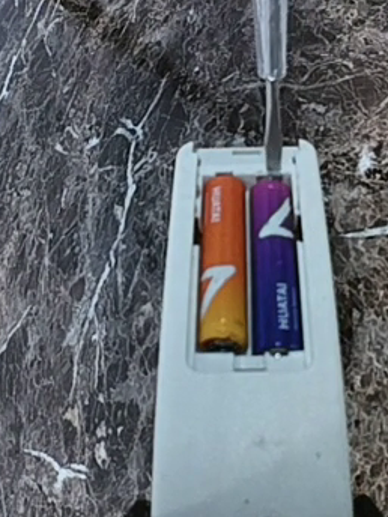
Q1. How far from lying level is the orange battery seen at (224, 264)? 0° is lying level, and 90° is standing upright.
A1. 13°

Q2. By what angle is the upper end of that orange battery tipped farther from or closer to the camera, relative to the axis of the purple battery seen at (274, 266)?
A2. farther from the camera by 1°

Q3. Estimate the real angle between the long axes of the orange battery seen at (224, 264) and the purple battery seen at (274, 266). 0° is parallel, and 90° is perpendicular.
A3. 1°

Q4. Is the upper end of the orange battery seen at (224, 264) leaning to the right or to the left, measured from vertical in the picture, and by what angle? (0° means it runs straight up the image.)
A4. to the right by 1°

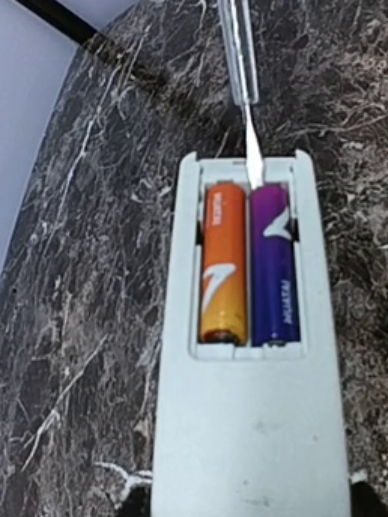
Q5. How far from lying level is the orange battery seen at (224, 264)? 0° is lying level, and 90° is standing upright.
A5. 9°

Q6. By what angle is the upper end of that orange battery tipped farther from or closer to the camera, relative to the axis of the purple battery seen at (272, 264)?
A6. 0°

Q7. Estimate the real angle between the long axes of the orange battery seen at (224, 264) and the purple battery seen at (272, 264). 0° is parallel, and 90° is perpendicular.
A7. 1°

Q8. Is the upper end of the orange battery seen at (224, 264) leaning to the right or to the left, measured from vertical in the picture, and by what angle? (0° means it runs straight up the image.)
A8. to the right by 3°

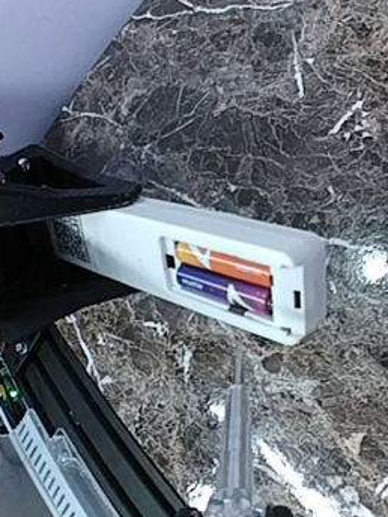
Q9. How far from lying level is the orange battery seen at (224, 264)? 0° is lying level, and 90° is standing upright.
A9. 4°

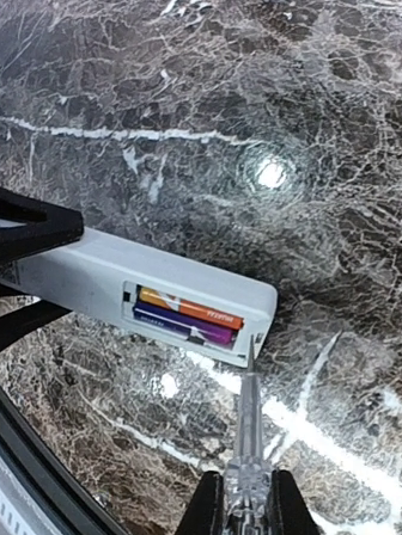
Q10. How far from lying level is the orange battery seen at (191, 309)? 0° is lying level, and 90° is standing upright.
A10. 26°

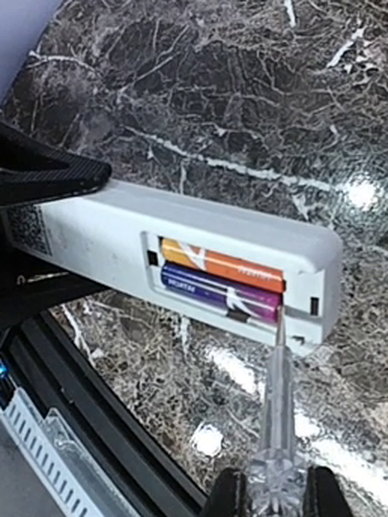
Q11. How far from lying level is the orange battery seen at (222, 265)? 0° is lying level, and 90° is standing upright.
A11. 8°

